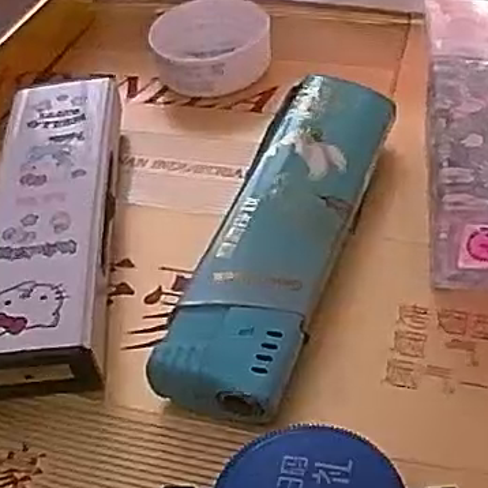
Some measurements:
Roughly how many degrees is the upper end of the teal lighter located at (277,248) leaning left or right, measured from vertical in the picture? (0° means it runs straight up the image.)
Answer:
Right by 23°.
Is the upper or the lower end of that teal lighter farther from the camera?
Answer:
The upper end.
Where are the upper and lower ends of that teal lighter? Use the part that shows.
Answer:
(351,79) and (204,418)
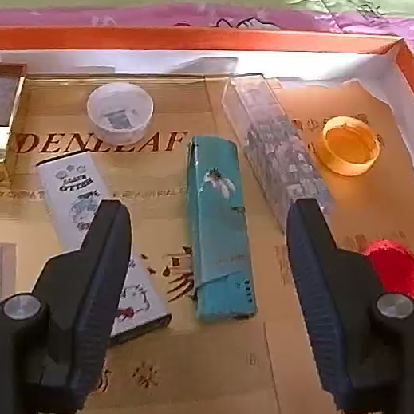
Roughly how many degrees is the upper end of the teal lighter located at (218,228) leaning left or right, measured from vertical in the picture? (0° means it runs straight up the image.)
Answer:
Left by 6°.
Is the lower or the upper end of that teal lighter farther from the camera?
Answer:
The upper end.
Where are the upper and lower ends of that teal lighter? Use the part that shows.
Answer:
(208,134) and (228,320)
